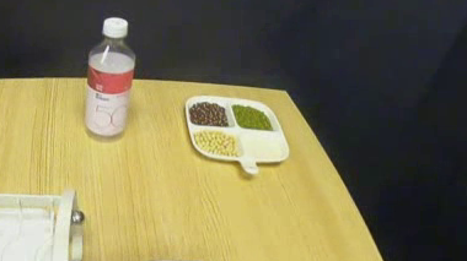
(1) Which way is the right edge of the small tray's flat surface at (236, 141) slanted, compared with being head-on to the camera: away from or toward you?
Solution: Away from me
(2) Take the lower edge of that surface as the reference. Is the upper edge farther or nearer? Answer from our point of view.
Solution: Farther
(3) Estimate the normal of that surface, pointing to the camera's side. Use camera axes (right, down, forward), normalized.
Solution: x=0.26, y=-0.74, z=-0.62
